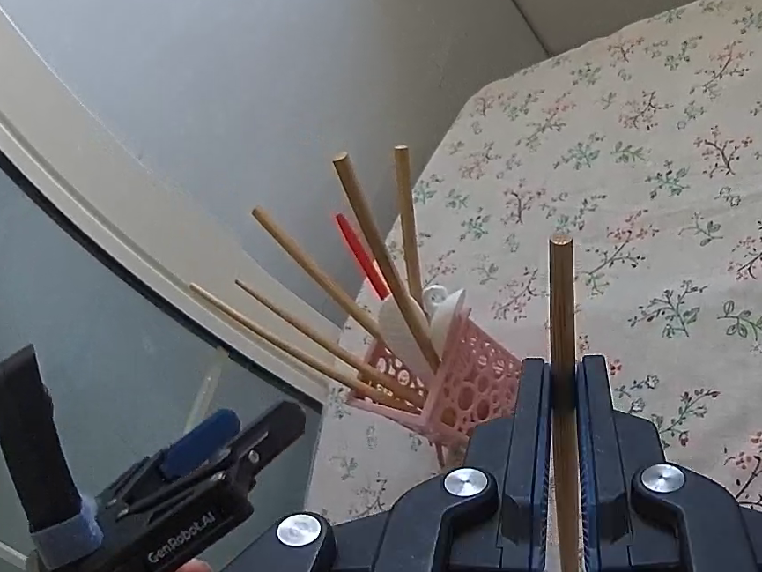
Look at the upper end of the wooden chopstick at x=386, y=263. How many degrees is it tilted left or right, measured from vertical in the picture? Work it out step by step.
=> Ends: upper x=337, y=155; lower x=439, y=368
Result: 26 degrees left
